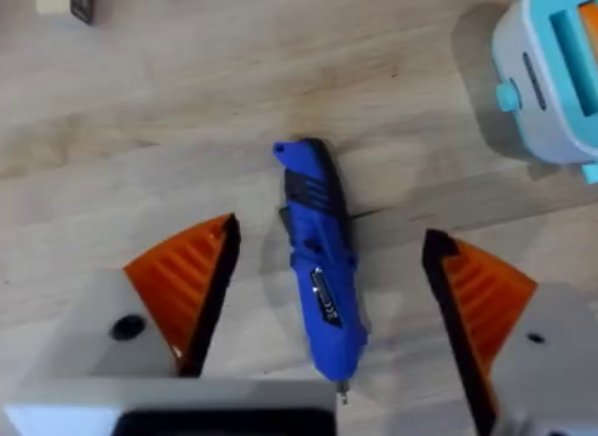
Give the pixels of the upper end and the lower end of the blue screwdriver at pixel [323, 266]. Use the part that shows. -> [303, 138] and [345, 402]
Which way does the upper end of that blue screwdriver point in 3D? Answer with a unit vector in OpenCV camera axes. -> [-0.15, -0.99, 0.04]
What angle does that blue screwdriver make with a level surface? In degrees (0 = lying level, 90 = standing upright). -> 3°
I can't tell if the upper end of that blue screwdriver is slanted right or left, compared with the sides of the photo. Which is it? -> left
